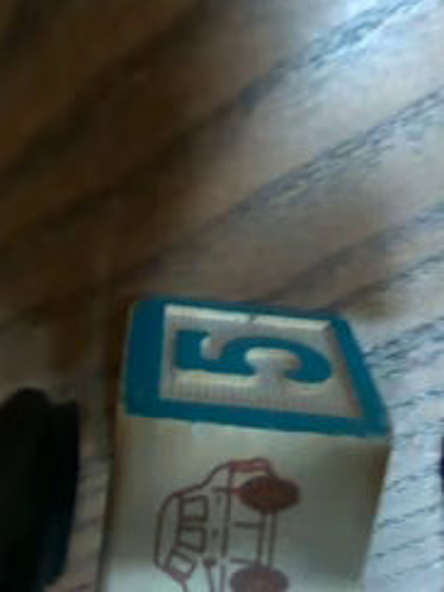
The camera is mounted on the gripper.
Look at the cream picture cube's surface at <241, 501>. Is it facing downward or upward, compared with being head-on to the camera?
downward
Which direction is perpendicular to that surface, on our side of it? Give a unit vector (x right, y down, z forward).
x=0.05, y=0.31, z=-0.95
